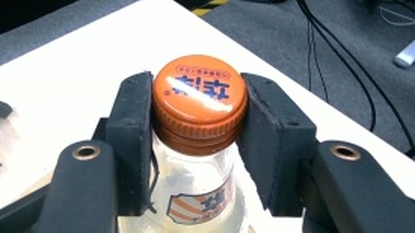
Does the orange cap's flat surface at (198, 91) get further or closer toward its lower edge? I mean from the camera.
closer
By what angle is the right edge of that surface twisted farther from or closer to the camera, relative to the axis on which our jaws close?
farther by 1°
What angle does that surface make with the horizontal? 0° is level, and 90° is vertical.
3°
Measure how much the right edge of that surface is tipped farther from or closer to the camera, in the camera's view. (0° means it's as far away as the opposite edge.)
farther by 7°
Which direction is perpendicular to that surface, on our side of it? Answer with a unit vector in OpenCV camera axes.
[0.11, -0.62, -0.78]
